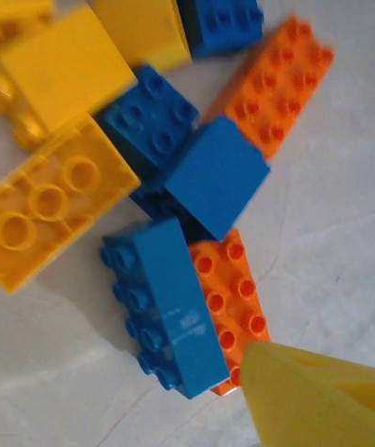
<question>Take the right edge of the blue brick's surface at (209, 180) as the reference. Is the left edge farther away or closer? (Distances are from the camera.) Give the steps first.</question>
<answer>Normal (right, down, forward): x=0.54, y=-0.04, z=-0.84
Result: Closer</answer>
